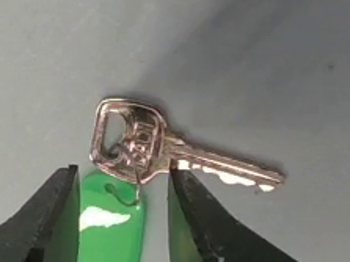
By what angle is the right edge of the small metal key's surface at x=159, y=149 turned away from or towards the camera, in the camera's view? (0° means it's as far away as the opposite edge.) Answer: towards by 16°
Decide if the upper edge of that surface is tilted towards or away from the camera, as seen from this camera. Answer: towards
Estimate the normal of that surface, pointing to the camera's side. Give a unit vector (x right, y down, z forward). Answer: x=-0.22, y=0.45, z=-0.87
